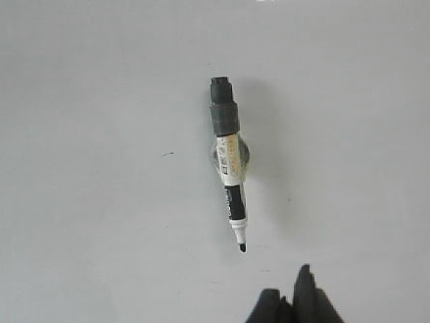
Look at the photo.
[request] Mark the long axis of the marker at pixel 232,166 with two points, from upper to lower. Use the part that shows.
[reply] 221,76 and 242,252
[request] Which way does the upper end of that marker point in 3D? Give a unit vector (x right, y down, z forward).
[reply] x=-0.12, y=-0.97, z=-0.22
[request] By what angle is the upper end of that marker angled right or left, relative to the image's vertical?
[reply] 7 degrees left.
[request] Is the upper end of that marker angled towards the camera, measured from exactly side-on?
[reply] Yes.
